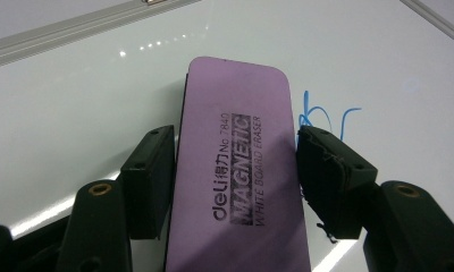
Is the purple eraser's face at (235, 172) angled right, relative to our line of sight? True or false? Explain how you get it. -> Normal (right, down, forward): [0.17, -0.43, -0.88]
Result: True
